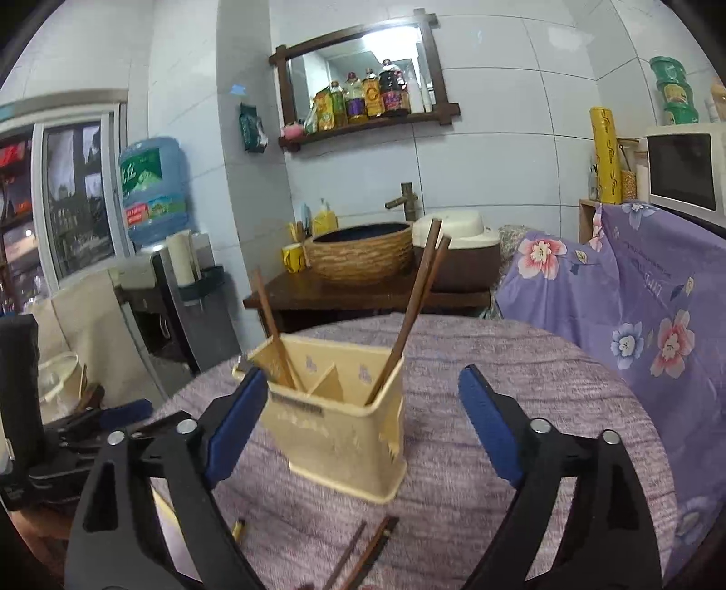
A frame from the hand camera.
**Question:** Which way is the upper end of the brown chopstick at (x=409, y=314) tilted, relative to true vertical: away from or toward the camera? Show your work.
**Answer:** Ends: upper (x=441, y=219); lower (x=374, y=406)
Axis, lower to upper (right, down, forward): x=0.29, y=-0.93, z=-0.21
Up: x=-0.17, y=-0.92, z=-0.37
Result: Away from the camera

